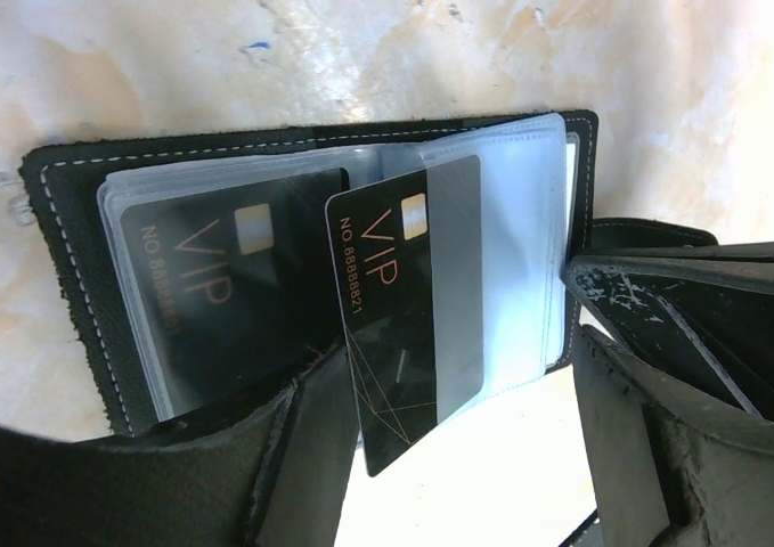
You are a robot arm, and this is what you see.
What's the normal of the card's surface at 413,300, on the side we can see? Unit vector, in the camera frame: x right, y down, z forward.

[0.62, 0.24, -0.75]

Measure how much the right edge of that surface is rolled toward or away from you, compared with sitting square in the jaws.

away by 47 deg

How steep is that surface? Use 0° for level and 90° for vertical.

16 deg

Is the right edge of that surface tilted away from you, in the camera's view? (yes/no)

yes

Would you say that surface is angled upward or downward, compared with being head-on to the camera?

down

